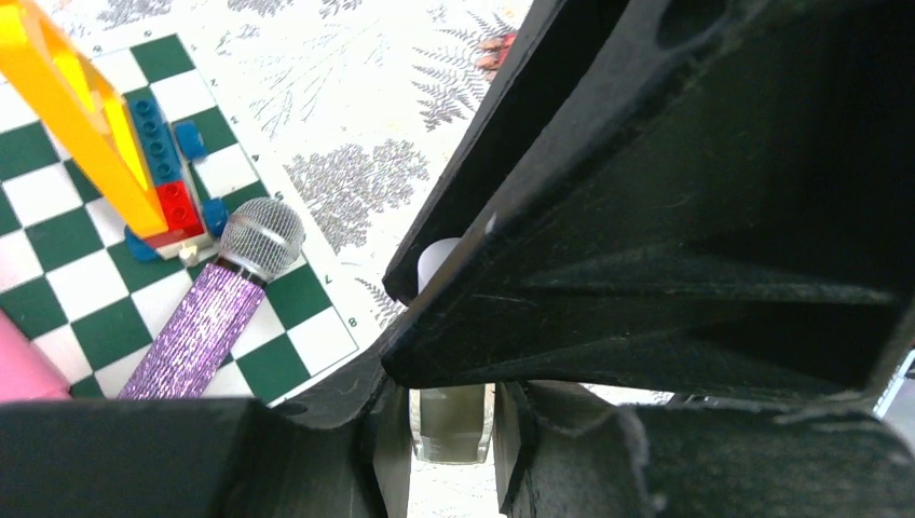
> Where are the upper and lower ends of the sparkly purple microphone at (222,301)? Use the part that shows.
(287,206) and (148,411)
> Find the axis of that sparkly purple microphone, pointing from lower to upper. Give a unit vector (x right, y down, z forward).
(0.46, -0.84, 0.29)
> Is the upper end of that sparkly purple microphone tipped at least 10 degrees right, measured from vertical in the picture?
Yes.
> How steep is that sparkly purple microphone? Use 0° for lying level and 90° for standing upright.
5 degrees.
